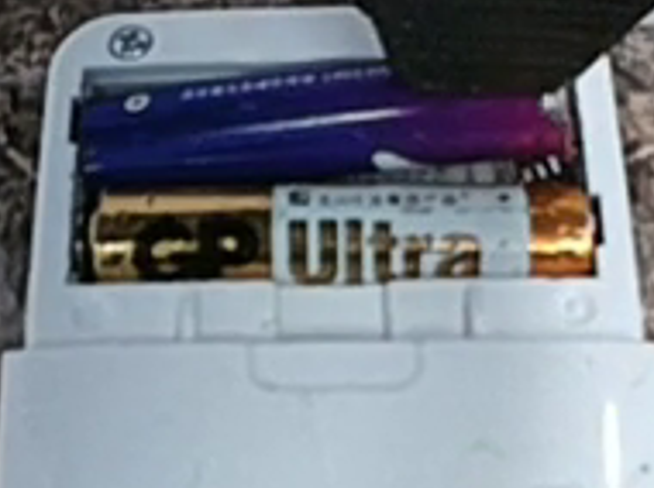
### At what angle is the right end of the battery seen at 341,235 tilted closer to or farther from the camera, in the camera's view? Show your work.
Ends: right 594,234; left 88,242
Axis, left to right (right, down, forward): [1.00, -0.02, -0.01]
Result: 0 deg.

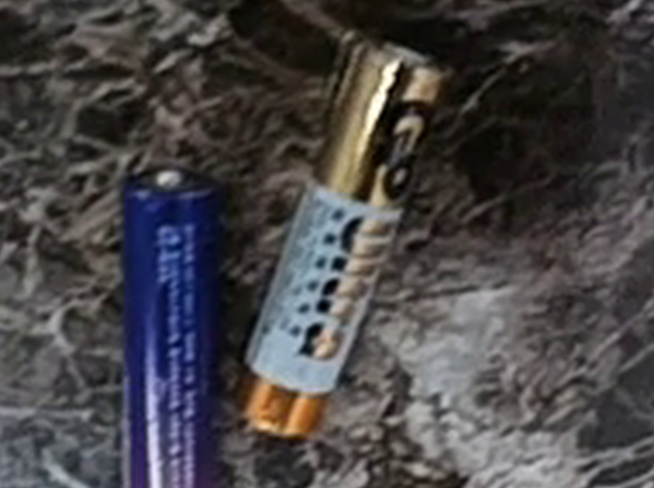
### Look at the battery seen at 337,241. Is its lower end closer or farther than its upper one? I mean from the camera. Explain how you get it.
Ends: lower 264,431; upper 406,49
Axis, upper to lower (right, down, forward): [-0.33, 0.90, 0.28]
Result: Farther.

